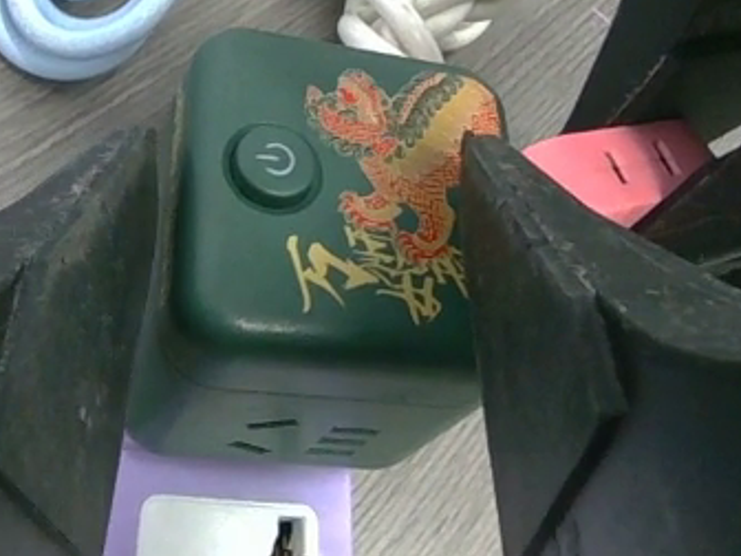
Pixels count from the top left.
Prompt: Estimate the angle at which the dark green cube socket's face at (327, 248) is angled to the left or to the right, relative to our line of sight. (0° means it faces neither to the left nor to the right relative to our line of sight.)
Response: 18 deg to the right

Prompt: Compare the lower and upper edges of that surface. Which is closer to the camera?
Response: the lower edge

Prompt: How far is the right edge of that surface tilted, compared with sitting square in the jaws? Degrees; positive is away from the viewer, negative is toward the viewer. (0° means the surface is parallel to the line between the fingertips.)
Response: 16

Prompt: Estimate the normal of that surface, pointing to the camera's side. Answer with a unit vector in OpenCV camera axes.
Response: [0.32, -0.35, -0.88]

